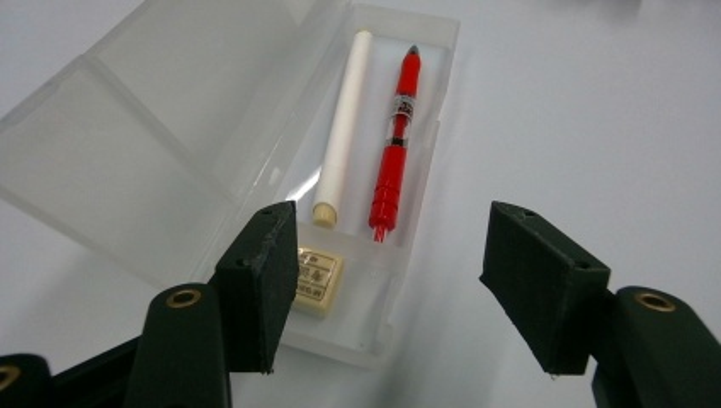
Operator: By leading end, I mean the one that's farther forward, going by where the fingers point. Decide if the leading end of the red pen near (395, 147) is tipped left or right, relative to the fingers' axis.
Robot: Right
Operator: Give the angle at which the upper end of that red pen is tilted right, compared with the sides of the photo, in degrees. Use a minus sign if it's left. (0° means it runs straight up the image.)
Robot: 11
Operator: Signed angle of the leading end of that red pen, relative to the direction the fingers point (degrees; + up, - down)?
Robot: 37
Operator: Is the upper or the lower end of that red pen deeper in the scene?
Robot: The upper end
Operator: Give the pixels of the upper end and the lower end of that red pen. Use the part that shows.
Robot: (414, 46) and (378, 241)
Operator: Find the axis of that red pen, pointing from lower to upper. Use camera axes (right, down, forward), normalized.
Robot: [0.19, -0.80, 0.57]
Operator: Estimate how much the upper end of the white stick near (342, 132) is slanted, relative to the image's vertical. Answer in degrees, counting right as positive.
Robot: 12
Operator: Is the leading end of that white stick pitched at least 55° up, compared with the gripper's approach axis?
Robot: No
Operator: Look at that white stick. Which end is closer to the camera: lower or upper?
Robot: The lower end
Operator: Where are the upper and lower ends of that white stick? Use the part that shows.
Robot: (364, 30) and (322, 226)
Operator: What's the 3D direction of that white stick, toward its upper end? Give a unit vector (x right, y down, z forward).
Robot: [0.12, -0.82, 0.56]
